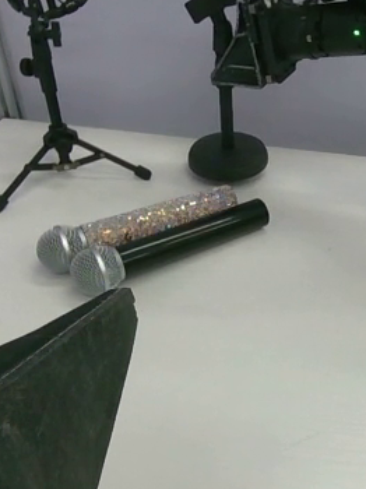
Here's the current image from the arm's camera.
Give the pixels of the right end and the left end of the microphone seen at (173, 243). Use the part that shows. (267, 210) and (72, 277)
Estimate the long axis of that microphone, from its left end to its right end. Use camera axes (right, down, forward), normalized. [0.86, -0.30, 0.41]
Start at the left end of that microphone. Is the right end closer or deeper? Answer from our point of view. deeper
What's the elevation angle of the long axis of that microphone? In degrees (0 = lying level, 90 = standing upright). 4 degrees
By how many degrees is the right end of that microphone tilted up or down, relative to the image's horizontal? up by 19 degrees
